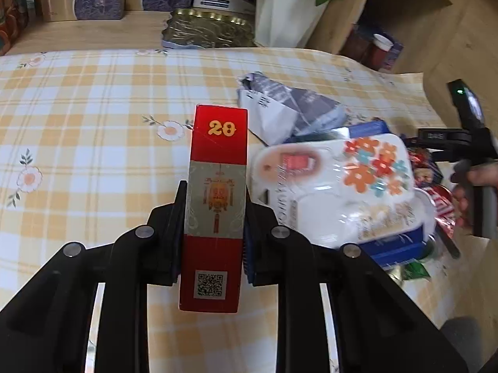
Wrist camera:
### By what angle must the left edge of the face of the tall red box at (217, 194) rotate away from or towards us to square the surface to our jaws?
0 degrees

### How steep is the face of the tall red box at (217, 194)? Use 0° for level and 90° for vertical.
26 degrees

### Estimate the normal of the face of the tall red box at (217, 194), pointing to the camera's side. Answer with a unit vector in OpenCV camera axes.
(0.17, -0.08, -0.98)

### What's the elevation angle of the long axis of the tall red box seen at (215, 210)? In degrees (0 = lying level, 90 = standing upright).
25 degrees

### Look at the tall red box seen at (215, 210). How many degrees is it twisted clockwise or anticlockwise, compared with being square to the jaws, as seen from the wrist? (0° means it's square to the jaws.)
clockwise by 5 degrees

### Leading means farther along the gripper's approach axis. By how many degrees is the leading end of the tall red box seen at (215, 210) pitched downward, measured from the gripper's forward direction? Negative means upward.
-56

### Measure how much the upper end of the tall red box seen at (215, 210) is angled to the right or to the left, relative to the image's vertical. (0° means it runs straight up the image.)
to the right by 4 degrees

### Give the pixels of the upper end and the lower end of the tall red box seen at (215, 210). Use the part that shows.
(221, 105) and (207, 313)

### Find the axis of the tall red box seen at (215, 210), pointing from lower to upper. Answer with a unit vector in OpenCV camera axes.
(0.04, -1.00, 0.08)

